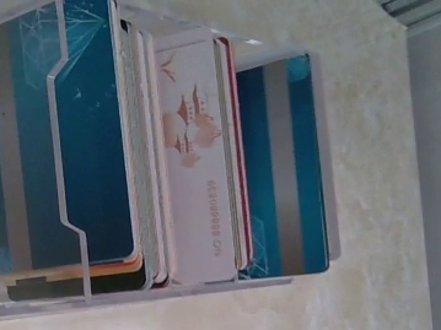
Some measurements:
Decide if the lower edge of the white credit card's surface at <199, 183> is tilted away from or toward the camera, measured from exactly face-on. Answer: Toward the camera
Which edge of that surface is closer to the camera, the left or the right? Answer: The left edge
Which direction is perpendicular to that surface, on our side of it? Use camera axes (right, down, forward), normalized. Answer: (0.45, -0.21, -0.87)
